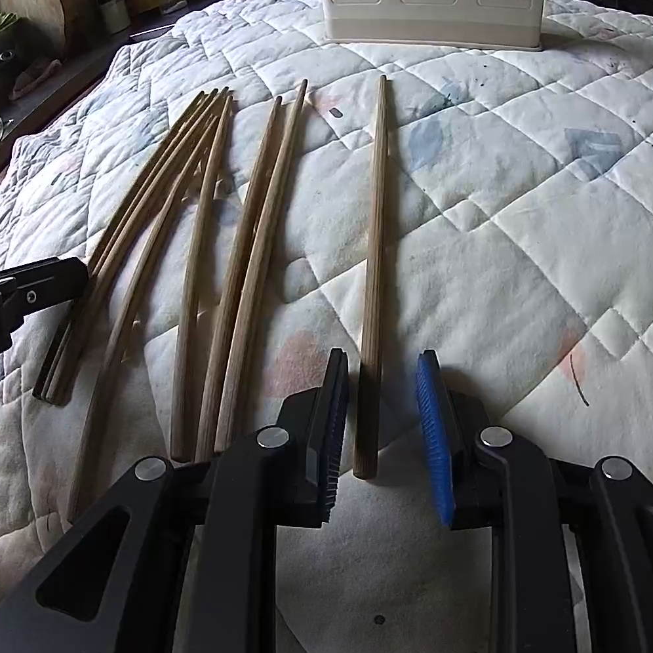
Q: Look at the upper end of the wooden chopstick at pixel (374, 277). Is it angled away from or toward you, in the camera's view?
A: Away.
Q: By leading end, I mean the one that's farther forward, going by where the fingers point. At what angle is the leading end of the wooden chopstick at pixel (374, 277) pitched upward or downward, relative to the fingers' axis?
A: 37° up.
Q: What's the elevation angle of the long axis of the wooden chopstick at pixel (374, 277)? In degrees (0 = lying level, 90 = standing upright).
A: 1°.
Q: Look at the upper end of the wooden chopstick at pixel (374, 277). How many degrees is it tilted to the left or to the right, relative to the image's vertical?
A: 3° right.
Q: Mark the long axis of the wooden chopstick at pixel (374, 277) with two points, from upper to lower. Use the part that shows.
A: (384, 75) and (365, 479)
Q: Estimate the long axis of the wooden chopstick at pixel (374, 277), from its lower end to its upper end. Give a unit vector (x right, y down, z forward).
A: [0.10, -0.87, 0.48]
